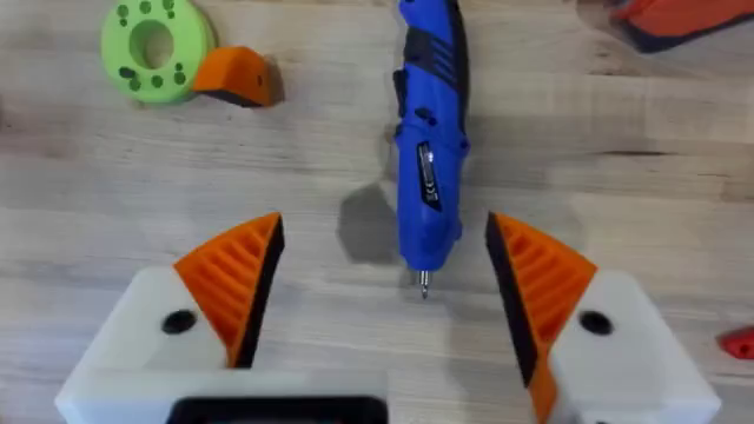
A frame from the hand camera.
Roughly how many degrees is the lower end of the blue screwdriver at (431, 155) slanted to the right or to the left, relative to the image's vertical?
to the left by 3 deg
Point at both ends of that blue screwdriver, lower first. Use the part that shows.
(423, 297) and (440, 0)
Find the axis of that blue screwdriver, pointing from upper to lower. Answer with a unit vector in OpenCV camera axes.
x=-0.05, y=1.00, z=0.09
